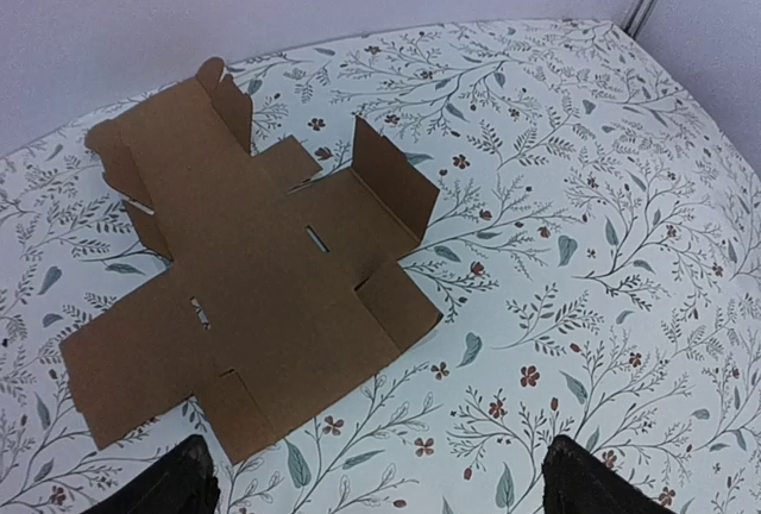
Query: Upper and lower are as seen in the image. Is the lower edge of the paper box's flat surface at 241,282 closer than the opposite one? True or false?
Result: true
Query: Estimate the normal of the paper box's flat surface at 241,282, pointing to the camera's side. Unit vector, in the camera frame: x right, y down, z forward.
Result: x=0.07, y=-0.46, z=-0.89
